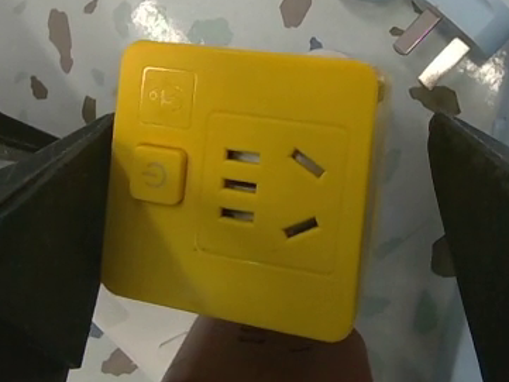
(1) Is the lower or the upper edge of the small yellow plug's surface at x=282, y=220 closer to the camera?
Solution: Upper.
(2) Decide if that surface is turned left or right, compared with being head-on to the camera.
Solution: Left.
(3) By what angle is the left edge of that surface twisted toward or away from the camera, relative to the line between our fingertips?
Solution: Away by 14 degrees.
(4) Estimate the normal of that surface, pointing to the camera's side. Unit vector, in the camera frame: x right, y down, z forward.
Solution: (-0.29, 0.18, -0.94)
